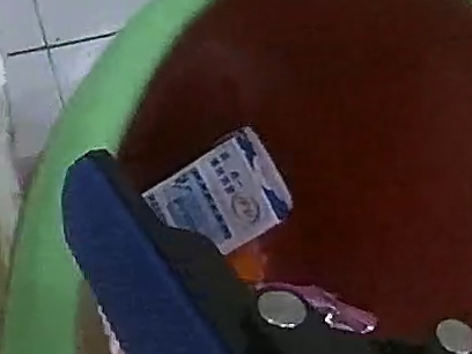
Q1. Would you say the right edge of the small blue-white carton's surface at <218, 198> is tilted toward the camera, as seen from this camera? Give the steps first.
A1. Normal (right, down, forward): x=-0.23, y=0.23, z=-0.94
Result: yes

